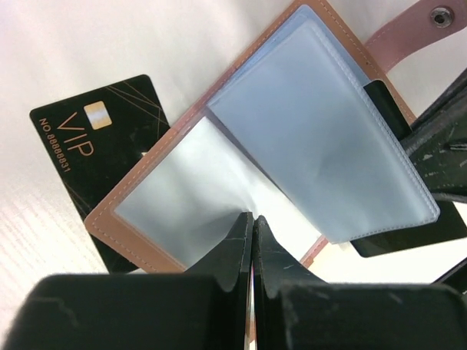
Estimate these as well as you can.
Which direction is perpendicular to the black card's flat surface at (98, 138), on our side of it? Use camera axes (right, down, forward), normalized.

x=0.20, y=0.10, z=-0.98

